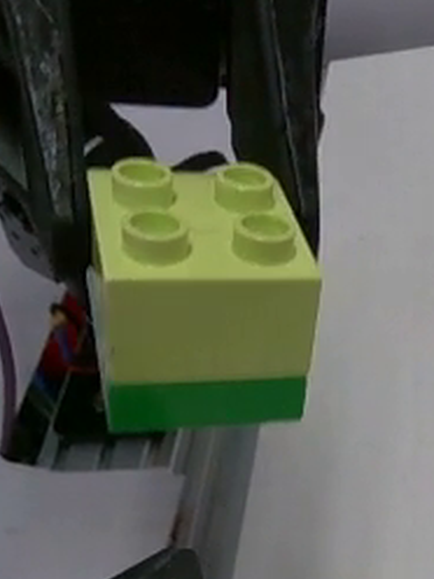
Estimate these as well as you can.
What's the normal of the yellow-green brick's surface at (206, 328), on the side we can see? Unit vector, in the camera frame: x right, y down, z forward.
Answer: [0.12, 0.51, -0.85]
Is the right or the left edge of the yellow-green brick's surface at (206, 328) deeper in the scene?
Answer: Right.
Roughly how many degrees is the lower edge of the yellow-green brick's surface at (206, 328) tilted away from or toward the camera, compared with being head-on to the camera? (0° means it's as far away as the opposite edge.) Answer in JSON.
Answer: {"direction": "away", "degrees": 33}
